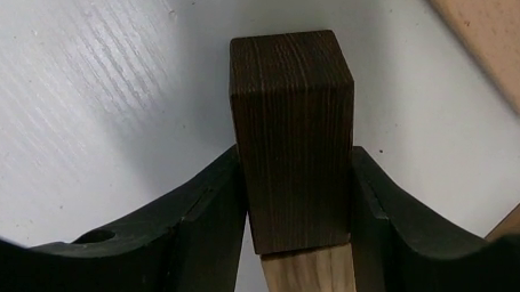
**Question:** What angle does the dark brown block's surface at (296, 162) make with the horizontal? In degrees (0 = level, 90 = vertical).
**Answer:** 1 degree

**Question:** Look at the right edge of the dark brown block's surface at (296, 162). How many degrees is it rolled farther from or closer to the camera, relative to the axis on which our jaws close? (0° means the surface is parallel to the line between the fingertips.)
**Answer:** 9 degrees farther

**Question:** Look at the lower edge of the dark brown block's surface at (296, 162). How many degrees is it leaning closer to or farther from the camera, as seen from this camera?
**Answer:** 42 degrees farther

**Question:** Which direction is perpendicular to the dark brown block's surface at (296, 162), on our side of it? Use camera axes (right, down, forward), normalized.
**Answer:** (0.06, 0.64, -0.77)

